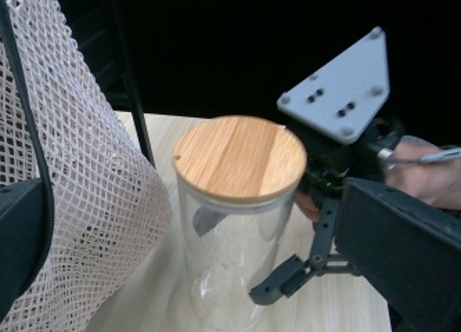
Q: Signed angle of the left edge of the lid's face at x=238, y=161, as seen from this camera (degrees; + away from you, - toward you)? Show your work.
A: Normal (right, down, forward): (0.05, -0.74, -0.67)
Result: -6
